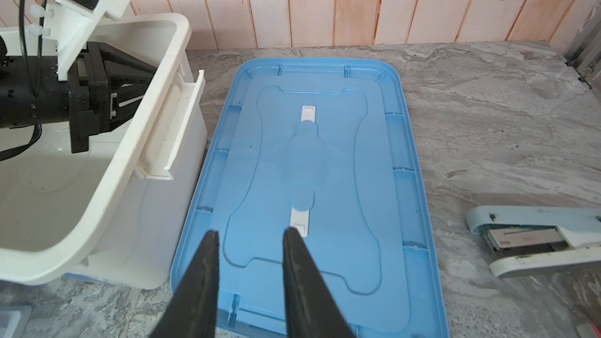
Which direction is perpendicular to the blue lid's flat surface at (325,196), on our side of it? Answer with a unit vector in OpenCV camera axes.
[-0.03, -0.47, -0.88]

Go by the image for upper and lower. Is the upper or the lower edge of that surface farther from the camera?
The upper edge

